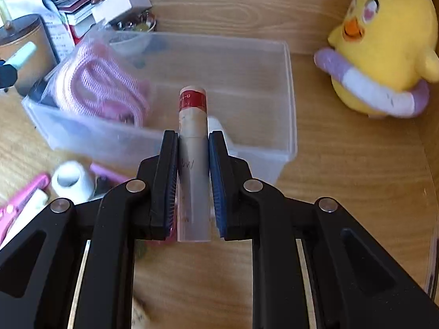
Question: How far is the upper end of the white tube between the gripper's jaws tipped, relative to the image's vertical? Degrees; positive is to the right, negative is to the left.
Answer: -1

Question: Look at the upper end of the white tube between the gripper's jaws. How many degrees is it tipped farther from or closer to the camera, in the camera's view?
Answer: 13° farther.

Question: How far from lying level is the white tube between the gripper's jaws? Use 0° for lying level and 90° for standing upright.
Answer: 22°.

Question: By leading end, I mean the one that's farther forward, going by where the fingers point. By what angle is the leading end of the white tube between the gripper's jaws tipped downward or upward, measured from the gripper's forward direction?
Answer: 44° up.

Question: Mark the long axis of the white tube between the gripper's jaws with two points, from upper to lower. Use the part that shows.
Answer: (191,86) and (194,241)

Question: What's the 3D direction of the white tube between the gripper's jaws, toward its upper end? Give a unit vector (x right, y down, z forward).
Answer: [-0.06, -0.98, 0.19]

